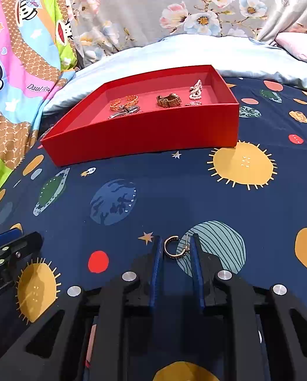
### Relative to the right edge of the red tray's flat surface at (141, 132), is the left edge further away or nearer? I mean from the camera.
further away

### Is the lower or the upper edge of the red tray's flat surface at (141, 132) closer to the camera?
upper

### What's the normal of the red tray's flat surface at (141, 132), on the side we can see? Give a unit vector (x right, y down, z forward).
x=-0.12, y=0.78, z=-0.61

